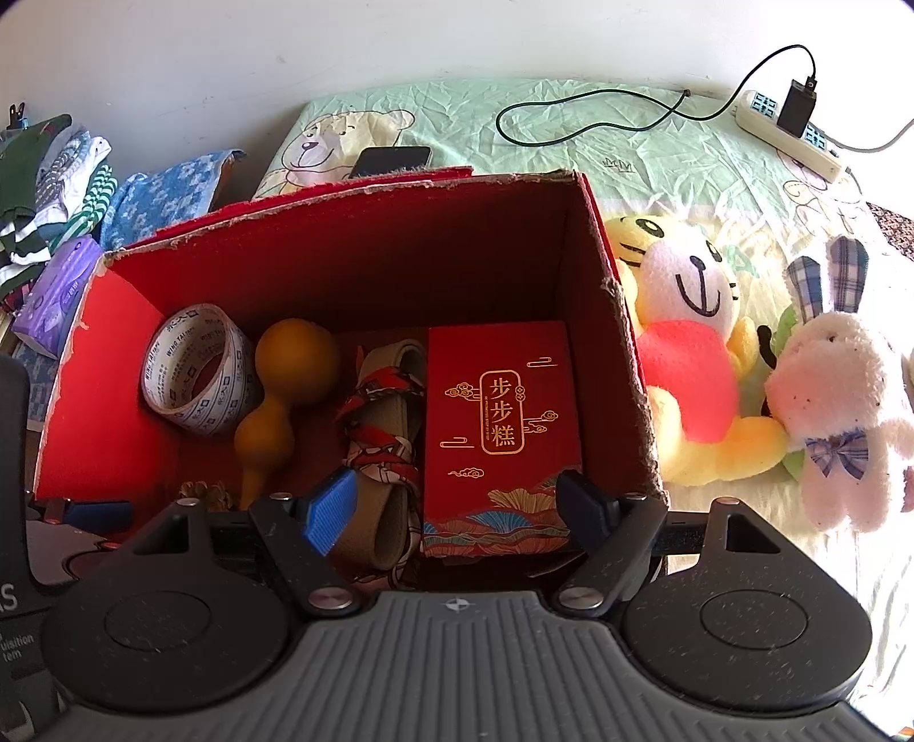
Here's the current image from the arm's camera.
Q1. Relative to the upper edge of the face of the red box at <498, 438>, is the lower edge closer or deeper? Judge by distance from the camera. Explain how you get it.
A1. Normal (right, down, forward): [-0.07, -0.42, -0.90]
Result: Closer.

